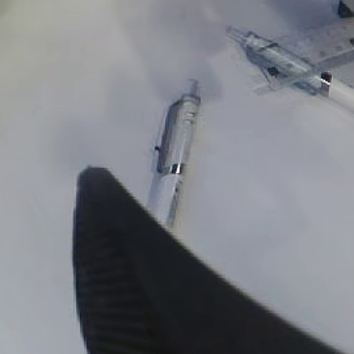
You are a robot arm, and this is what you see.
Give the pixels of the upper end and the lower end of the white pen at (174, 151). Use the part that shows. (191, 79) and (157, 223)
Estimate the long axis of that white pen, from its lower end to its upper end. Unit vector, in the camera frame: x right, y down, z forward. (0.23, -0.91, 0.36)
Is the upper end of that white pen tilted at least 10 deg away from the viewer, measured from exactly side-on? yes
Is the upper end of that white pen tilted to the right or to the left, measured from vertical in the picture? to the right
